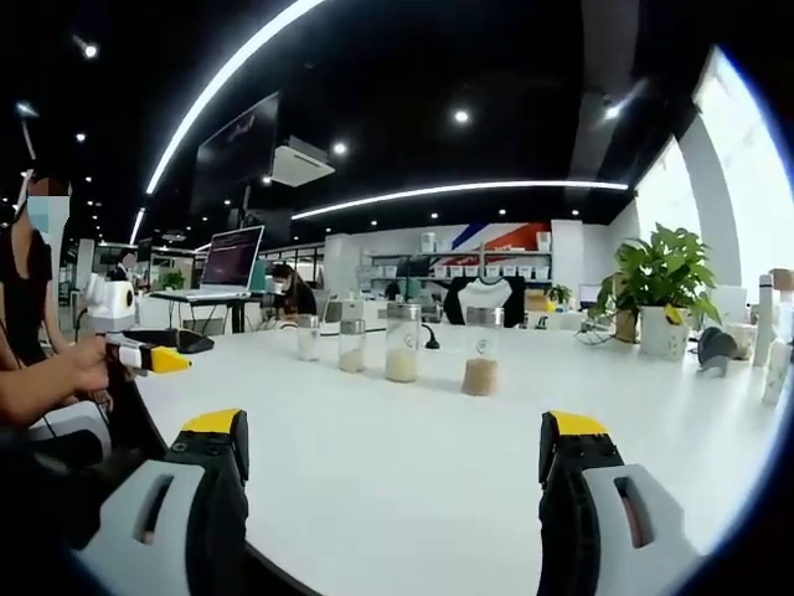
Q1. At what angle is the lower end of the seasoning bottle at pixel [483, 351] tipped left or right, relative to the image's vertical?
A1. 3 deg left

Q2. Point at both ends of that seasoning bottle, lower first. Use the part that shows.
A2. [480, 395] and [484, 307]

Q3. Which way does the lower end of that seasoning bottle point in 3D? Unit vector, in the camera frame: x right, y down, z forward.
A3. (0.00, 1.00, 0.00)

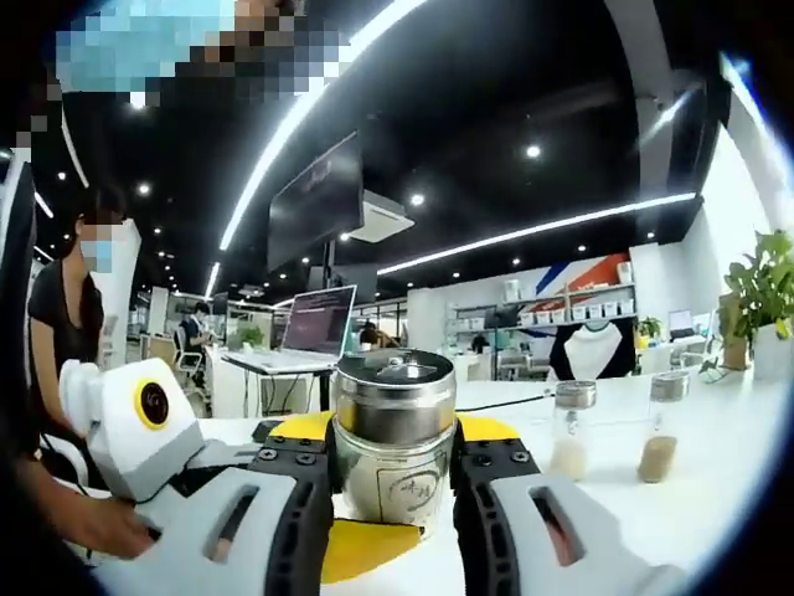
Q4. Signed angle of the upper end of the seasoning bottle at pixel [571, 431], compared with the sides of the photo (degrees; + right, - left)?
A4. 4

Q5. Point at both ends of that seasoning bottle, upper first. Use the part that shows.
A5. [573, 380] and [565, 481]

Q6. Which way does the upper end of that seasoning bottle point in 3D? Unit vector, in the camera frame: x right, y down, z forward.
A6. (-0.03, -0.97, 0.23)

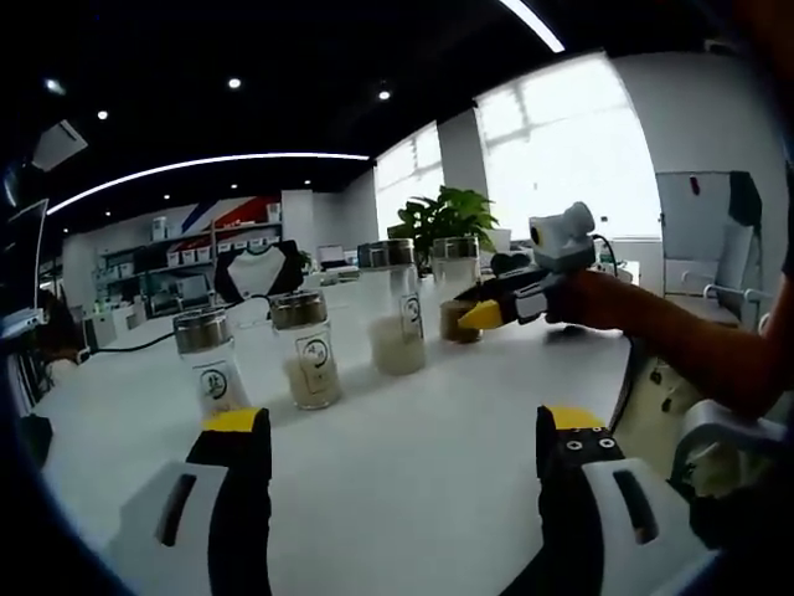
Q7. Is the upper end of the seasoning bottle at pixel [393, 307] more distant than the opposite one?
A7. no

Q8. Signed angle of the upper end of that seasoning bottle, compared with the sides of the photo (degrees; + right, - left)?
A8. -8

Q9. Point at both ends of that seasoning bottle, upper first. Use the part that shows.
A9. [384, 240] and [402, 374]

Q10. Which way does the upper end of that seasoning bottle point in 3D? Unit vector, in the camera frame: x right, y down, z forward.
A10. (-0.13, -0.98, -0.15)

